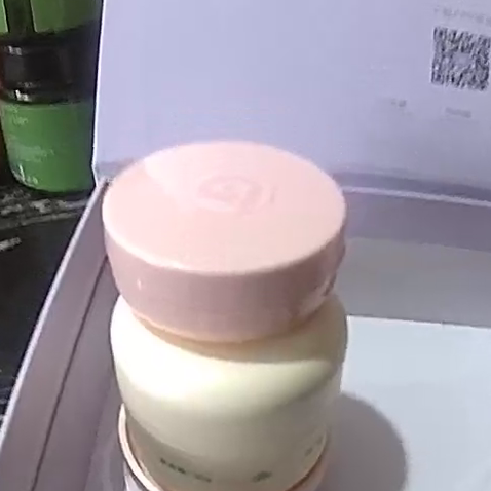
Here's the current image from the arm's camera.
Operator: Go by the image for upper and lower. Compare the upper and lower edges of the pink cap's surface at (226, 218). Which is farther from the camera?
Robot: upper
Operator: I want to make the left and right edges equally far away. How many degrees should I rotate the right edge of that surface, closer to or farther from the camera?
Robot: turn it closer to the camera by 1°
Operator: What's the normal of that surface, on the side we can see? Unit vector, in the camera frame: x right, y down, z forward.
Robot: (0.03, -0.78, -0.62)
